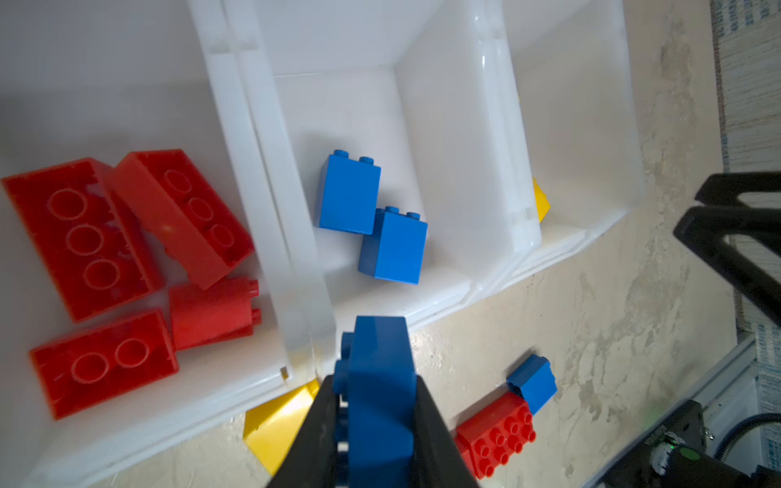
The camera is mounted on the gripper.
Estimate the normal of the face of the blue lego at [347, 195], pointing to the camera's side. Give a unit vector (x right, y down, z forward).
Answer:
[0.41, 0.02, -0.91]
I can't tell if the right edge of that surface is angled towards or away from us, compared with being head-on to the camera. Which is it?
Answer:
Away.
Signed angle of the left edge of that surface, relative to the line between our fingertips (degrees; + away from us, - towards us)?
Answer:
-21
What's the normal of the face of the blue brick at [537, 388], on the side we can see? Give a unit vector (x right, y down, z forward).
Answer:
[0.40, -0.03, -0.92]
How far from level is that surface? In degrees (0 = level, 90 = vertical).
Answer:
3°.
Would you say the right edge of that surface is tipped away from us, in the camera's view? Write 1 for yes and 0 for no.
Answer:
1
